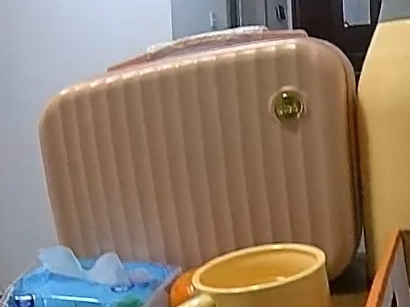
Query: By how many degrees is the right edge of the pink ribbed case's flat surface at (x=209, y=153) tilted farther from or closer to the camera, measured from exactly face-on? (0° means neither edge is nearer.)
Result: Closer to the camera by 18°
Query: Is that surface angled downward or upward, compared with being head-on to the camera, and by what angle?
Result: Downward by 8°
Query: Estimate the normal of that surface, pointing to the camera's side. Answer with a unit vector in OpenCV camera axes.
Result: [-0.31, 0.14, -0.94]
